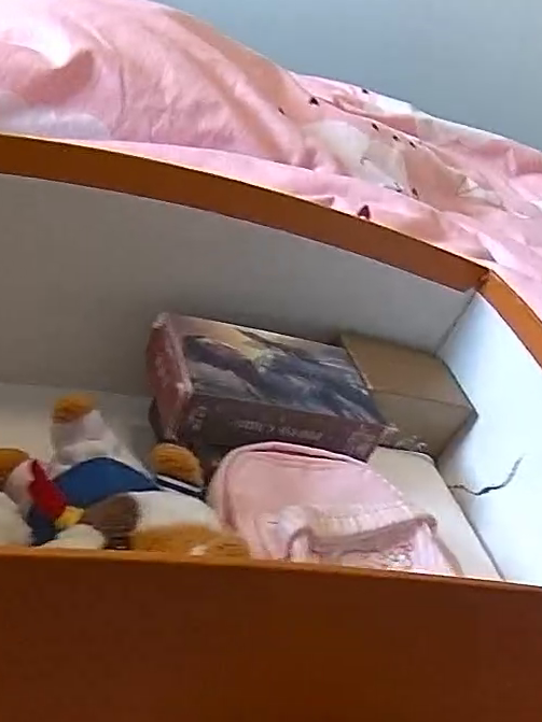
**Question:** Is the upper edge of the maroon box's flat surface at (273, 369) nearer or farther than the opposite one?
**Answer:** Farther

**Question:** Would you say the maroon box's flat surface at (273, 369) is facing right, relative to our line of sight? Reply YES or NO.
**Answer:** YES

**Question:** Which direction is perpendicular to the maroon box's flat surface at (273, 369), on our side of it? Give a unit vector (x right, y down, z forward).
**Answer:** [0.38, -0.79, -0.48]

